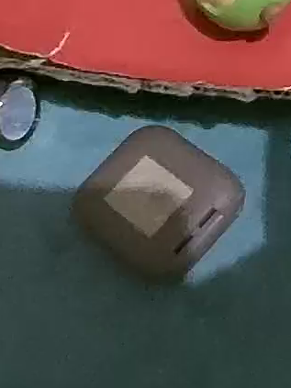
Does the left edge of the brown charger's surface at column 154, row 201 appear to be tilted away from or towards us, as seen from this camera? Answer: Away.
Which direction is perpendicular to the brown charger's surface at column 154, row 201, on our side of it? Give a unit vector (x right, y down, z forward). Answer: [-0.30, -0.24, -0.92]
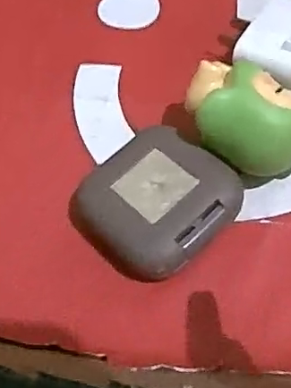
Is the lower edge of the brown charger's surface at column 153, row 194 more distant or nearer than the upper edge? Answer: Nearer.
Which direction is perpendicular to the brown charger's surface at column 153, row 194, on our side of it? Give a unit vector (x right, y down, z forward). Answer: [-0.16, -0.49, -0.86]
